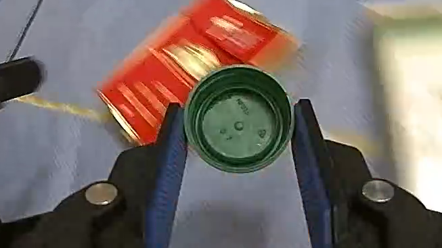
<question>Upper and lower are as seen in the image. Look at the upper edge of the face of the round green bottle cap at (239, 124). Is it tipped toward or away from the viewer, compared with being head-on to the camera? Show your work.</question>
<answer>Normal (right, down, forward): x=-0.03, y=-0.14, z=-0.99
Result: away from the viewer</answer>
